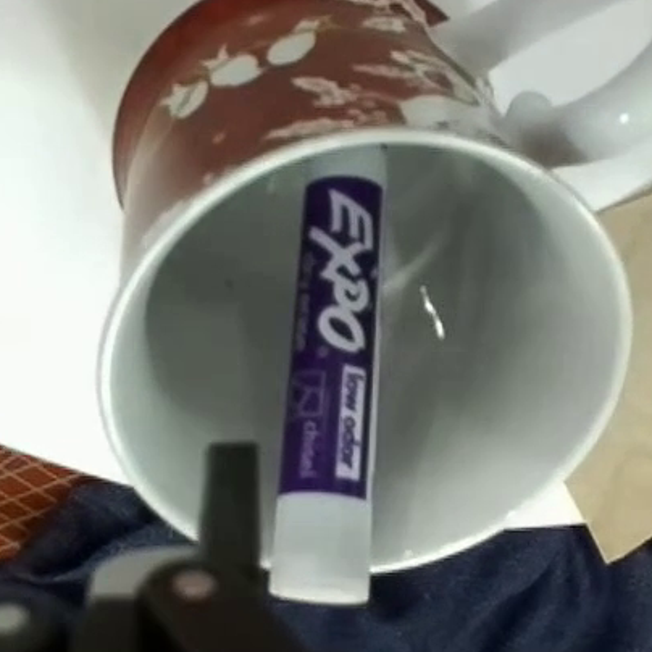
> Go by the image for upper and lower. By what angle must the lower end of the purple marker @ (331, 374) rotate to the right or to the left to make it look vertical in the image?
Turn it 3 degrees right
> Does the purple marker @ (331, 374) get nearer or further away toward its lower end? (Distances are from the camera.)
Nearer
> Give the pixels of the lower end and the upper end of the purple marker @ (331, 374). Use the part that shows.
(317, 602) and (344, 146)
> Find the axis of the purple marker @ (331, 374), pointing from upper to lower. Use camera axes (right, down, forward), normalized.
[-0.06, 0.95, -0.30]
